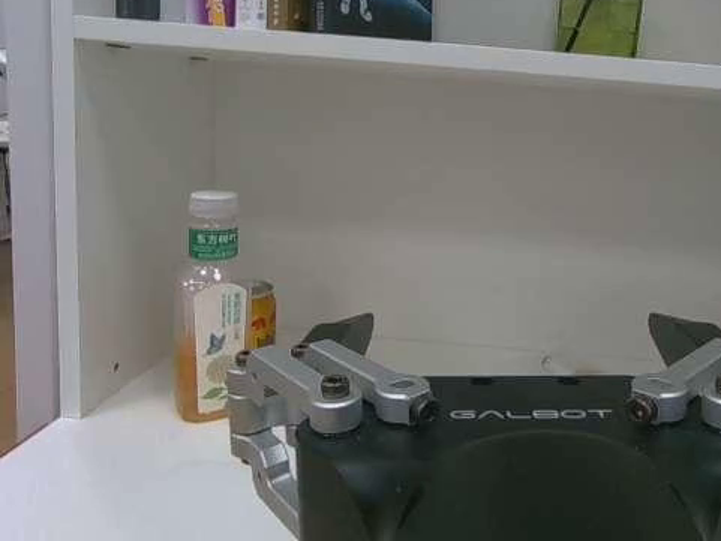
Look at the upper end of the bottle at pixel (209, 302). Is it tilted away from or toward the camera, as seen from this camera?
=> toward
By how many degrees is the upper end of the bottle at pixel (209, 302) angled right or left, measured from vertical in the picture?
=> right by 4 deg
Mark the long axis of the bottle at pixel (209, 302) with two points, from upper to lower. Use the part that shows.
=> (217, 190) and (202, 421)
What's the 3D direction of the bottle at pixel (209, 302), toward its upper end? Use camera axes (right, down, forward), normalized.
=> x=0.05, y=-0.99, z=-0.15
